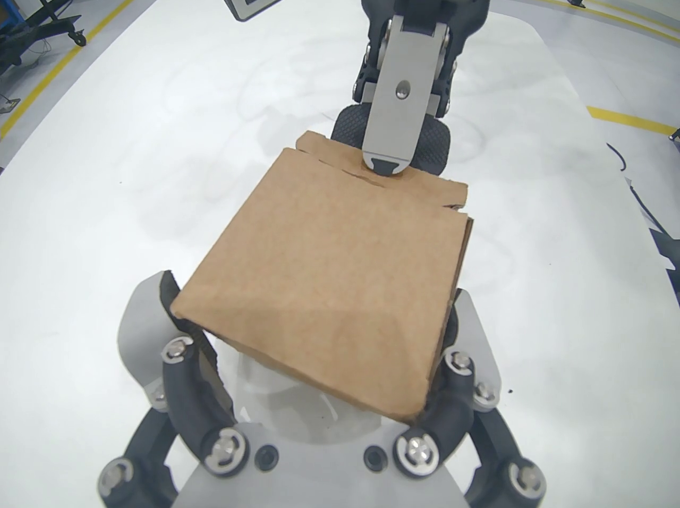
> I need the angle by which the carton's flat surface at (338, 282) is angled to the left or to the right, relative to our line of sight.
5 degrees right.
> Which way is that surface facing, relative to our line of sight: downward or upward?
Up.
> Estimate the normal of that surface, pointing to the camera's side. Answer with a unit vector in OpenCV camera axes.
[0.08, -0.47, -0.88]
